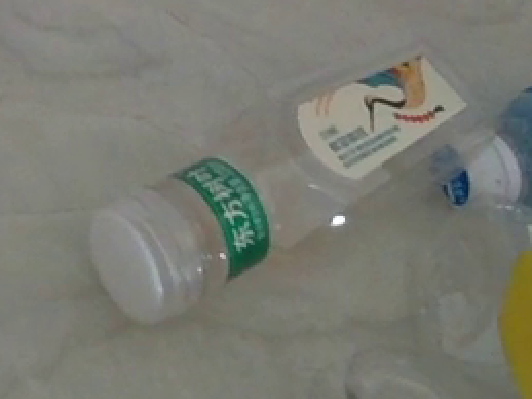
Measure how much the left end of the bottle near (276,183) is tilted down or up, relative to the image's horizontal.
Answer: 31 degrees down
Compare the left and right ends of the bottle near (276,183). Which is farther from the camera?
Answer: right
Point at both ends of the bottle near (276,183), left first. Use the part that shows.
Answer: (105,288) and (452,75)
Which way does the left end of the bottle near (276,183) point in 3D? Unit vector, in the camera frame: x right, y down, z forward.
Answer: x=-0.74, y=0.46, z=-0.48
